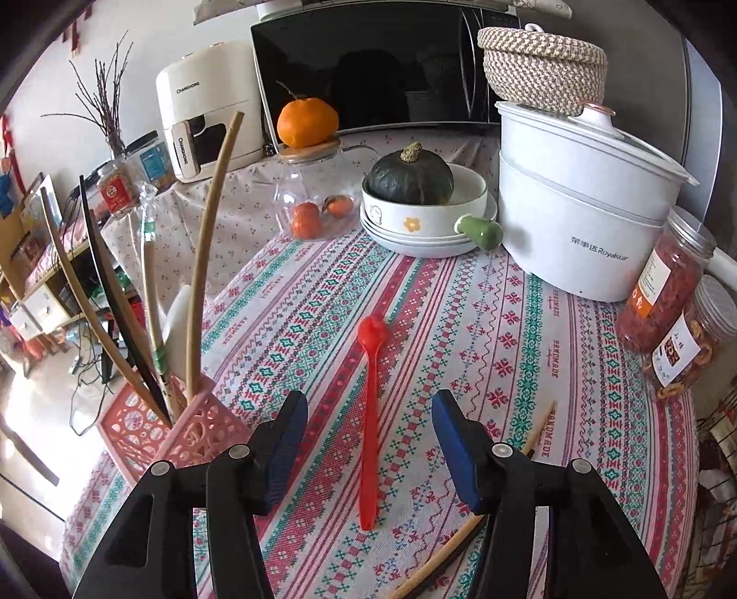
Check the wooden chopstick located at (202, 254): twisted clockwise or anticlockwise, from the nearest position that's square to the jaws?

clockwise

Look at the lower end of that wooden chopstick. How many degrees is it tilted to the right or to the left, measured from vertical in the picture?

left by 9°

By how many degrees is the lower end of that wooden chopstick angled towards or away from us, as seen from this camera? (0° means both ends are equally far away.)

away by 18°

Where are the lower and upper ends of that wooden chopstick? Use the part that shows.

(195, 401) and (240, 111)

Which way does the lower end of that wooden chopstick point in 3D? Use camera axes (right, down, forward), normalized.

(-0.30, 0.91, 0.27)

